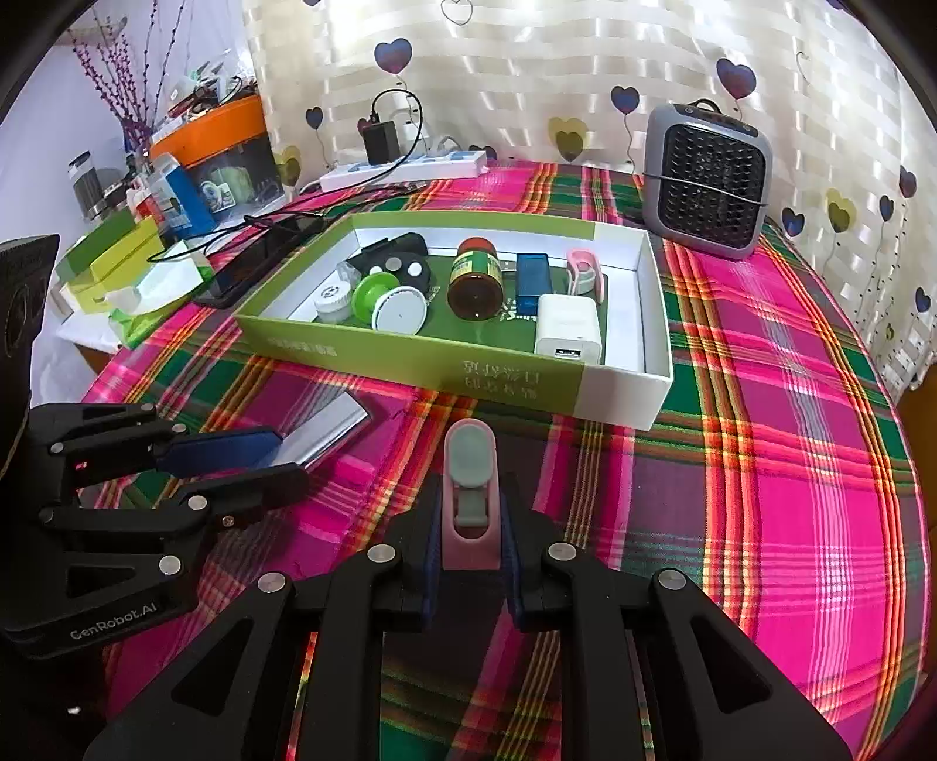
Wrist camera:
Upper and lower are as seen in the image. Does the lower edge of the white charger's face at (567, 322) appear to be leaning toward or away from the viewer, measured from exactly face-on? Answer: toward the viewer
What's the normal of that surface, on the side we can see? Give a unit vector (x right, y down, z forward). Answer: (-0.09, -0.68, -0.73)
